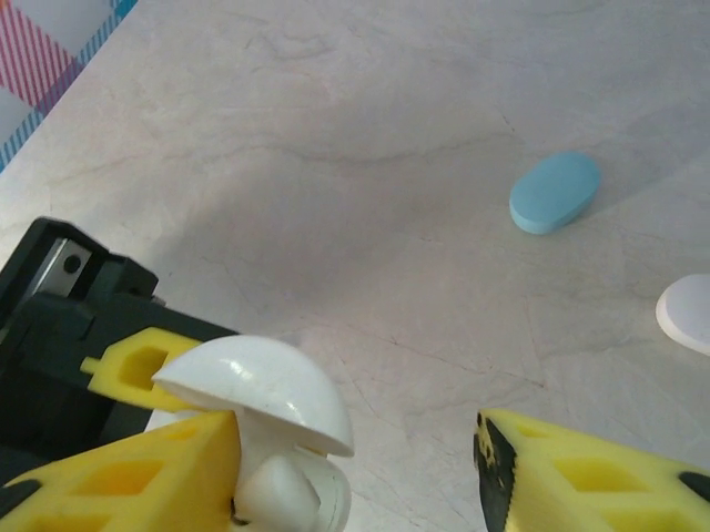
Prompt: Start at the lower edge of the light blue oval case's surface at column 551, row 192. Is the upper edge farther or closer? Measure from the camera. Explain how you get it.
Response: Normal (right, down, forward): [-0.31, -0.33, -0.89]
Result: farther

